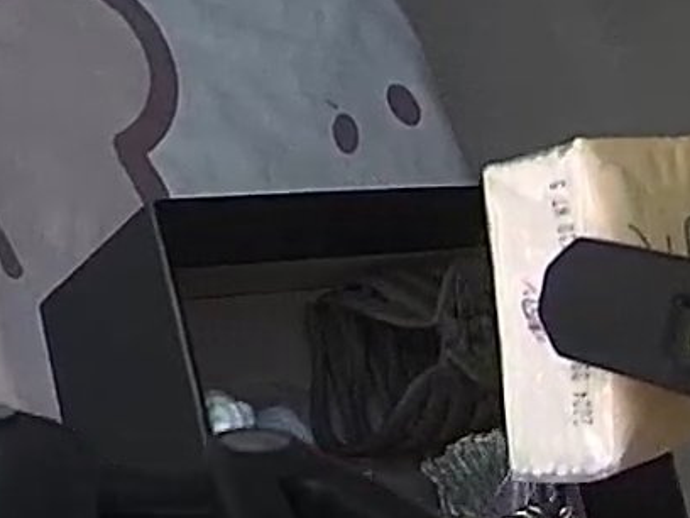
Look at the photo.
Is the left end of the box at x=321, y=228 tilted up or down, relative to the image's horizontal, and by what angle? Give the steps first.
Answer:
Ends: left x=157, y=237; right x=483, y=217
Result: 3° down
